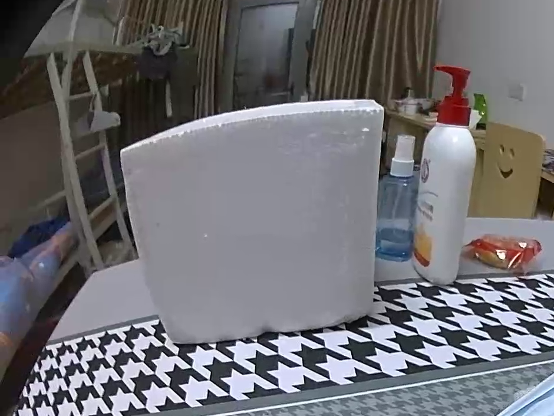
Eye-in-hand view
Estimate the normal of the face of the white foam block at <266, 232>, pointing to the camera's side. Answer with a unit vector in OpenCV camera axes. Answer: (-0.15, 0.35, -0.92)
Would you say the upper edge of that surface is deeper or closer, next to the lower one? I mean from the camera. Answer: closer
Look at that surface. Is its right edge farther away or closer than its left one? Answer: closer
